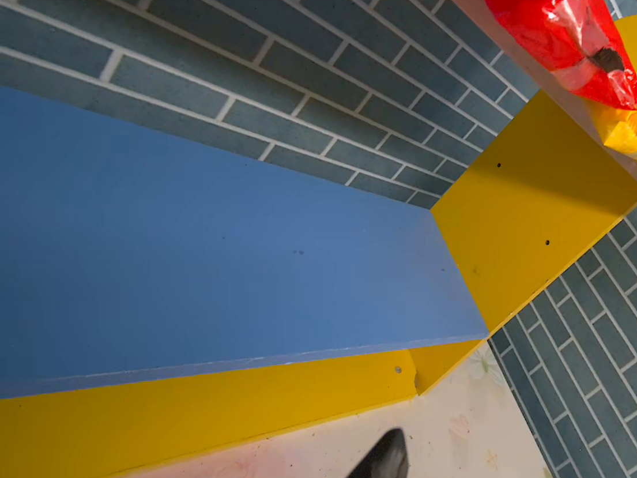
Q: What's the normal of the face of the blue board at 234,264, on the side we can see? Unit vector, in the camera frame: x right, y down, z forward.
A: [0.49, -0.61, -0.62]
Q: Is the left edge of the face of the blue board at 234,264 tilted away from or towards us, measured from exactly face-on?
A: towards
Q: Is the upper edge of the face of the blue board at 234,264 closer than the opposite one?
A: no
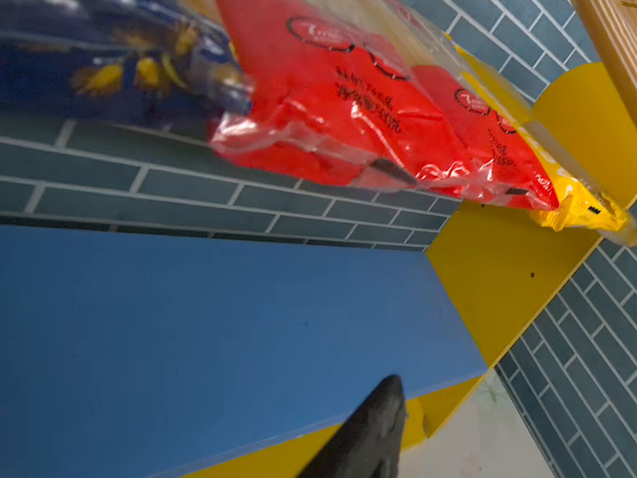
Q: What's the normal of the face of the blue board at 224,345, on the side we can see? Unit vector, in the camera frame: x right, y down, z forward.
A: [0.43, -0.68, -0.60]
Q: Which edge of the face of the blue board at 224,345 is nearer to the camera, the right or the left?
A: the left edge
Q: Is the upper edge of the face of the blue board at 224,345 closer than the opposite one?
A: no
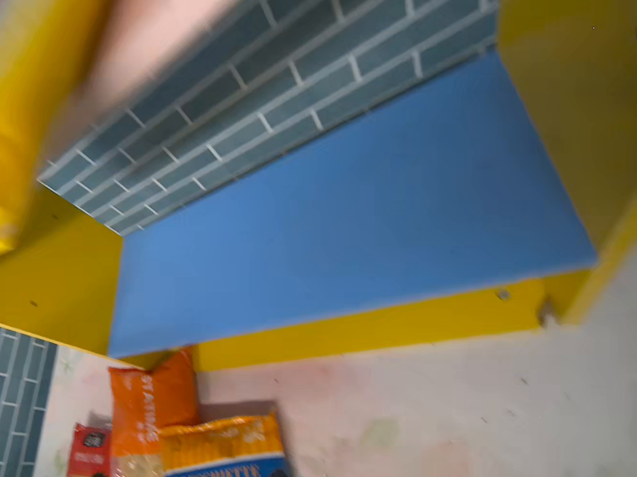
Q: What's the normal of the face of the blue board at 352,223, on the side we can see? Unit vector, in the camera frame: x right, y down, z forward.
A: [-0.31, -0.46, -0.83]
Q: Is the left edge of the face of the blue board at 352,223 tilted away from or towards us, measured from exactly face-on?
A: away
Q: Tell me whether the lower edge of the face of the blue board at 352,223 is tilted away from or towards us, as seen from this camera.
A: towards
